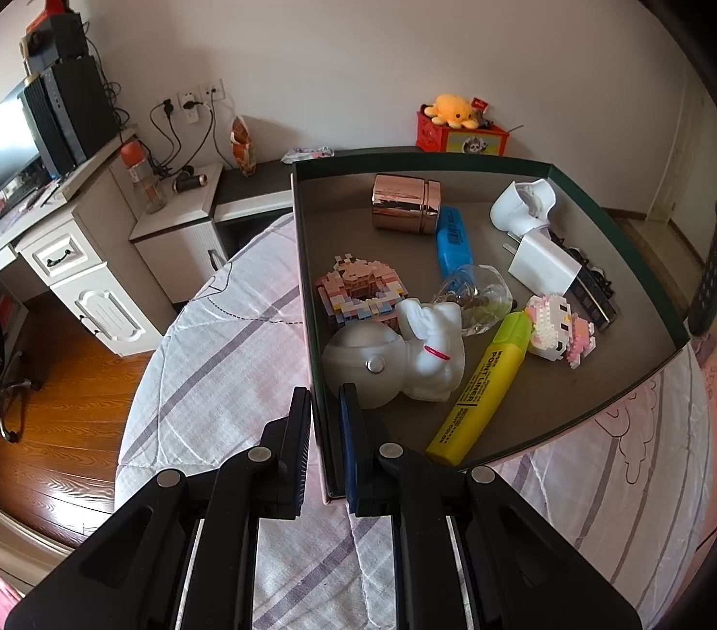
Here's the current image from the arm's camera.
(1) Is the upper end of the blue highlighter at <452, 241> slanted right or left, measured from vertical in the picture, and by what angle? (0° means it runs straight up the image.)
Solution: 6° left.
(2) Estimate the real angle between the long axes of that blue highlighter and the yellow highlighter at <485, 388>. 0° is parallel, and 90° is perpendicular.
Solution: 29°.
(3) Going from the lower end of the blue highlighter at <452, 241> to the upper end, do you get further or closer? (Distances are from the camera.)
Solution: Further.
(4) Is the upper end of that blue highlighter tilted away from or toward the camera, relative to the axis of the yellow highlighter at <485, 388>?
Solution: Away from the camera.
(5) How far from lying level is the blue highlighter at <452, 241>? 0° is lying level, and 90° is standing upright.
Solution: 1°.
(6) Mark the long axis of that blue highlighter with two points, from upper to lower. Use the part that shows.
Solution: <447, 205> and <455, 278>
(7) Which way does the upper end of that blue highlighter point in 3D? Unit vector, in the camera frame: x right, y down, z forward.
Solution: (0.19, -0.76, 0.62)
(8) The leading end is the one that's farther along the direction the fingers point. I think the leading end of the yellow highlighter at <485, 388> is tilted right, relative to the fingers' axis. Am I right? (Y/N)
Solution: Y
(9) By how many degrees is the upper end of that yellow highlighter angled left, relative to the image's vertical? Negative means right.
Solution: -30
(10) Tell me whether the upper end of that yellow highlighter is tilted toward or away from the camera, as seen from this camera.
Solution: Away from the camera.
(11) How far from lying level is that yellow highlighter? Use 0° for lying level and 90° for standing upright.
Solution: 7°.
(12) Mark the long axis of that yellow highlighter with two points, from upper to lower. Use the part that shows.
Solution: <525, 311> and <437, 461>
